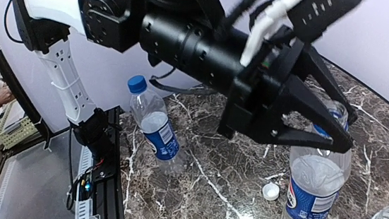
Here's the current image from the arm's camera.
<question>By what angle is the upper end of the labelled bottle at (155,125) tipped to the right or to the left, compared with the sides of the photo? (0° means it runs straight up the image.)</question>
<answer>23 deg left</answer>
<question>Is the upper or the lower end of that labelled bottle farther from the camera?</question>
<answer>Lower</answer>
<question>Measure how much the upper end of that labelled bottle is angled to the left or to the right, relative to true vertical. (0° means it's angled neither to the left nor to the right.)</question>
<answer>2 deg right</answer>
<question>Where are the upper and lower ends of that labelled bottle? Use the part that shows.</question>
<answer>(134,76) and (177,173)</answer>
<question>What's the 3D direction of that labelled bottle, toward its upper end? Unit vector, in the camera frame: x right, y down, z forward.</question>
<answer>x=-0.25, y=-0.82, z=-0.51</answer>
